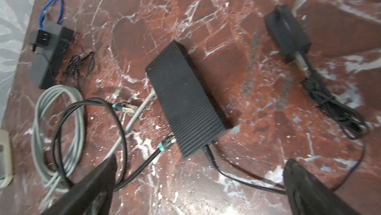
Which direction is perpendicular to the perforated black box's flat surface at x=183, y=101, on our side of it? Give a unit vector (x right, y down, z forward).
x=-0.50, y=-0.03, z=-0.86
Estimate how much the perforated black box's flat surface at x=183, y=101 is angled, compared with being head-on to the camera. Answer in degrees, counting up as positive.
4
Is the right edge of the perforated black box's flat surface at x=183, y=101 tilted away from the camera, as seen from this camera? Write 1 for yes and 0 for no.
0
